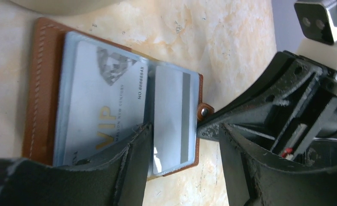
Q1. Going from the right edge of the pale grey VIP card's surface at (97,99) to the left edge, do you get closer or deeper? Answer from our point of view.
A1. closer

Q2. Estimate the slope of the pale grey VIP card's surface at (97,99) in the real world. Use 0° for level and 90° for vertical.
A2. 2 degrees

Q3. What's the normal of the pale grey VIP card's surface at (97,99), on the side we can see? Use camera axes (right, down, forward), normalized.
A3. x=0.74, y=0.01, z=-0.67

